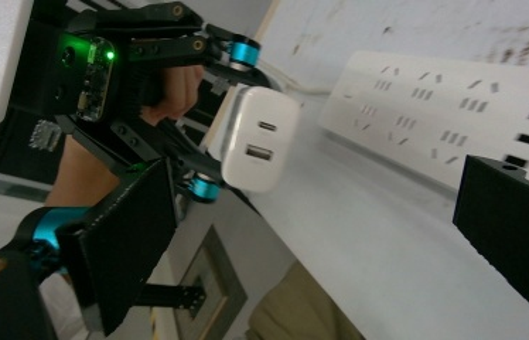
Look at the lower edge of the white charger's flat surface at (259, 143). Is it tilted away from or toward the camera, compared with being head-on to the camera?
Away.
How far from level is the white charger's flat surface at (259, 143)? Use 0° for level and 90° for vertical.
73°.
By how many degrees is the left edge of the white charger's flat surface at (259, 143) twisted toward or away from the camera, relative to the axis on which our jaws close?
13° toward.
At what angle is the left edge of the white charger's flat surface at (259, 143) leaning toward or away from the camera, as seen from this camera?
9° toward.
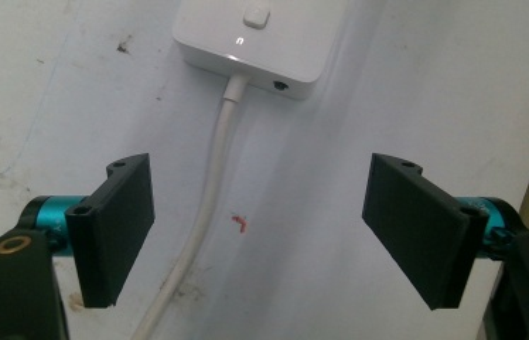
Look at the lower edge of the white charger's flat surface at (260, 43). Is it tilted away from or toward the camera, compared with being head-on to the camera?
Toward.
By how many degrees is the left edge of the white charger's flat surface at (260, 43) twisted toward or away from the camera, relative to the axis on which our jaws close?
4° away.
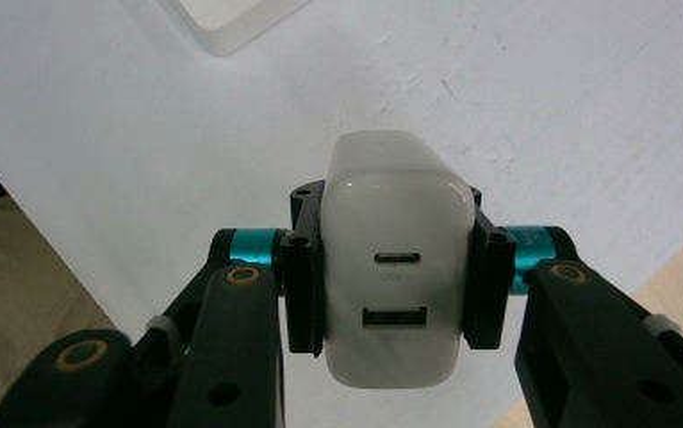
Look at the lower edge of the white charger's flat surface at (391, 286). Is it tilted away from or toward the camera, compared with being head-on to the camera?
Away.
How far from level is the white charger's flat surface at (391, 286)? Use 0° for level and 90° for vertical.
20°.
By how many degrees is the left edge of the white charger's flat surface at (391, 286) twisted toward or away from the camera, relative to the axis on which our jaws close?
2° toward.
